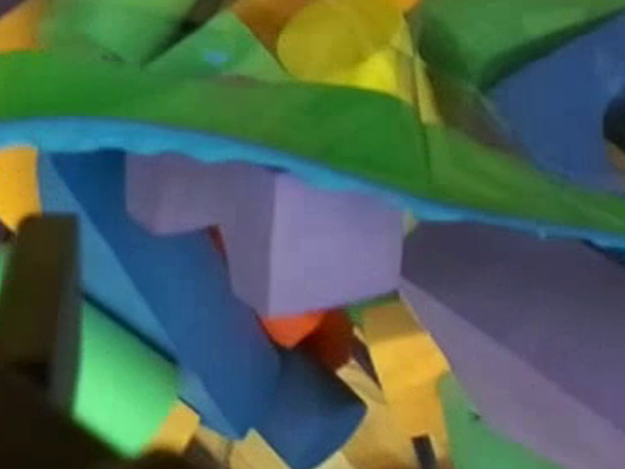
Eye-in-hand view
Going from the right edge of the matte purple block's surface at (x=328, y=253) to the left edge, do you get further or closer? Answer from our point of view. closer
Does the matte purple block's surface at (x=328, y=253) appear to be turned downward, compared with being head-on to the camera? yes
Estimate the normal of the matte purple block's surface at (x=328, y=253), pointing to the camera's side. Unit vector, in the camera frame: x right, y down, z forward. x=0.44, y=0.37, z=-0.82
